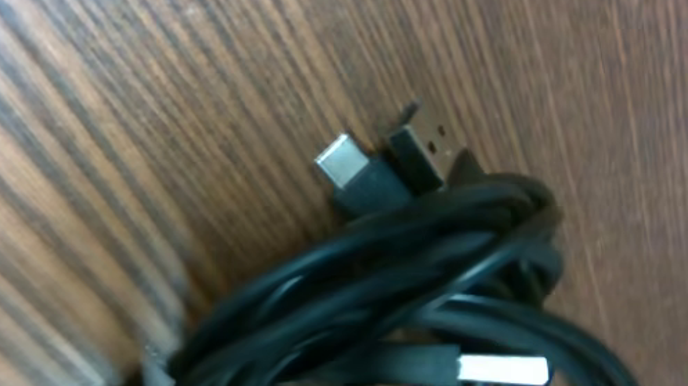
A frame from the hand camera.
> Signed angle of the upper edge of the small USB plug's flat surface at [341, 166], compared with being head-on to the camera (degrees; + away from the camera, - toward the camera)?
-13
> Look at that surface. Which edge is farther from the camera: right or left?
Right.
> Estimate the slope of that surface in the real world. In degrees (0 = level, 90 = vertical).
11 deg.
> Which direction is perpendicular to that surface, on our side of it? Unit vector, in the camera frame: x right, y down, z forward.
[0.20, 0.28, -0.94]
